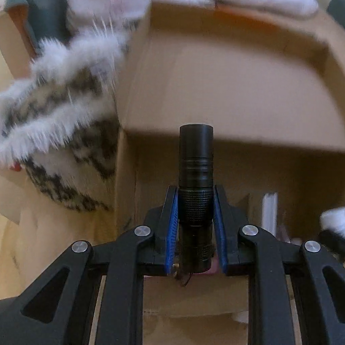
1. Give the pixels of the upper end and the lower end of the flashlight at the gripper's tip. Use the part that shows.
(195, 124) and (196, 276)
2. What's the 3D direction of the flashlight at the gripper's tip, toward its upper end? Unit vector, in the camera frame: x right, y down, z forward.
x=0.00, y=-1.00, z=-0.03
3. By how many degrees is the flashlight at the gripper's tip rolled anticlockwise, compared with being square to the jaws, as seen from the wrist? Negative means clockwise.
1
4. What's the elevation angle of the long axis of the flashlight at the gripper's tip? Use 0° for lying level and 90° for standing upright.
24 deg
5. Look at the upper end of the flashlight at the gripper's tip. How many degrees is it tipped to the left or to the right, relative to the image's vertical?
0 deg
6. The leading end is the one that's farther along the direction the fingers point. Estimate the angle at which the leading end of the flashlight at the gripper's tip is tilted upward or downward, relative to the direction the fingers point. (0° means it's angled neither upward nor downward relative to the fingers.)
upward by 67 deg
